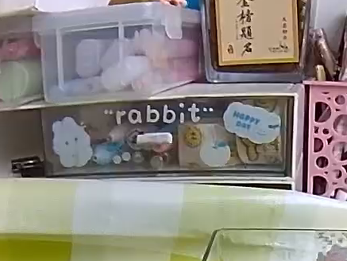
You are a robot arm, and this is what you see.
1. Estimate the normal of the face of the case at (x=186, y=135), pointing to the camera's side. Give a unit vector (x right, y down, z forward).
x=-0.24, y=0.12, z=-0.96
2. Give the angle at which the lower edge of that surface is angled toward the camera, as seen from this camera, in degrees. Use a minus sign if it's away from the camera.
-7
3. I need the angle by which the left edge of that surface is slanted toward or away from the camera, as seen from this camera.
13° away
